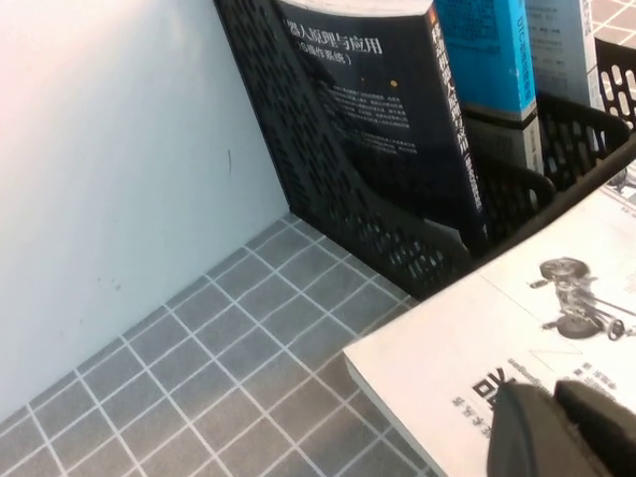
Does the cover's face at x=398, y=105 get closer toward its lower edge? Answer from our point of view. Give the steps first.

Normal (right, down, forward): (-0.53, 0.77, -0.35)
Result: no

